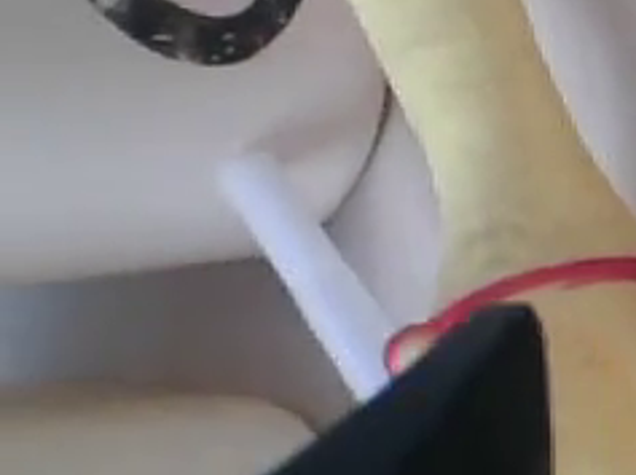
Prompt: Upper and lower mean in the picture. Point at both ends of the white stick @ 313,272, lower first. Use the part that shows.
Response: 386,386 and 238,157

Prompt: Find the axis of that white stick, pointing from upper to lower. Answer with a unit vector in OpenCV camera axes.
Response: x=0.48, y=0.76, z=-0.43

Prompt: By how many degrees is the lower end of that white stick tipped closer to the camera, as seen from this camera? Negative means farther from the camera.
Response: 25

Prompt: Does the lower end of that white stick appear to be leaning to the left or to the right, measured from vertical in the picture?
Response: to the right

